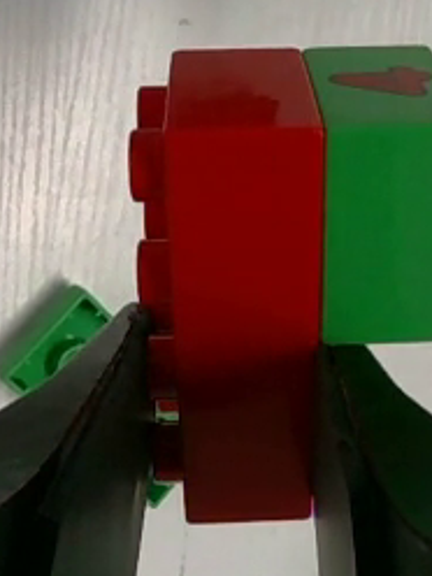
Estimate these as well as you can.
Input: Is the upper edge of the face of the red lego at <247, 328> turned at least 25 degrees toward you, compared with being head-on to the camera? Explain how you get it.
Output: Normal (right, down, forward): (-0.01, 0.53, -0.85)
Result: Yes.
